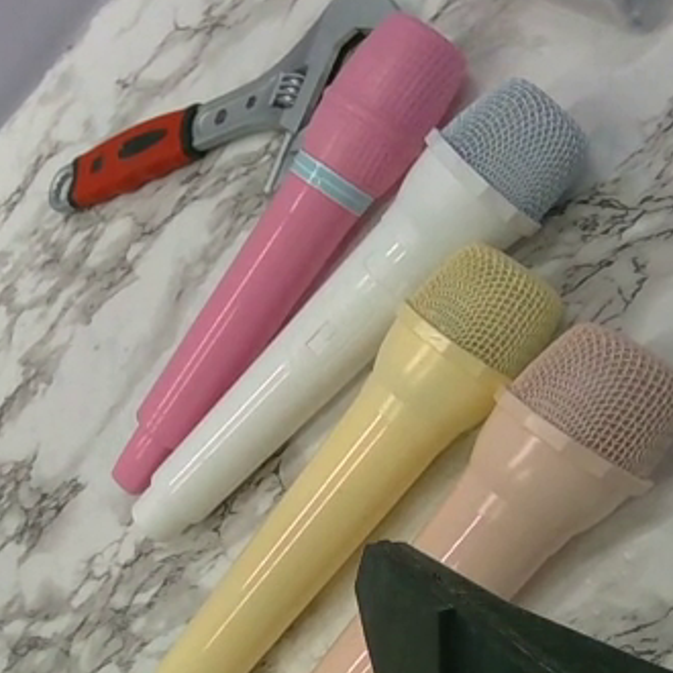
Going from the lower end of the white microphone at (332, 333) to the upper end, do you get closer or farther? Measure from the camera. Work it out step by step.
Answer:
Ends: upper (548, 96); lower (148, 535)
Axis, lower to upper (right, down, forward): (0.63, -0.69, -0.35)
Result: closer
